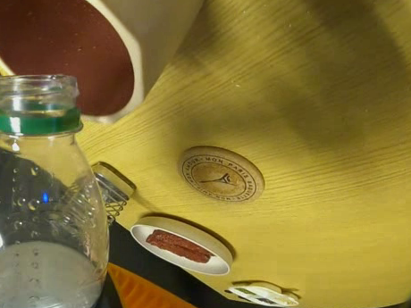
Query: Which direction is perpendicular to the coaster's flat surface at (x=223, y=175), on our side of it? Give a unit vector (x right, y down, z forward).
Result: (-0.32, 0.72, -0.62)
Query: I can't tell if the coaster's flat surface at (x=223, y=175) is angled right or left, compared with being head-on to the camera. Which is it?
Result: left
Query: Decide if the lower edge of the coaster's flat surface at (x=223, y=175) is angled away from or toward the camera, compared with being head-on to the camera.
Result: away from the camera
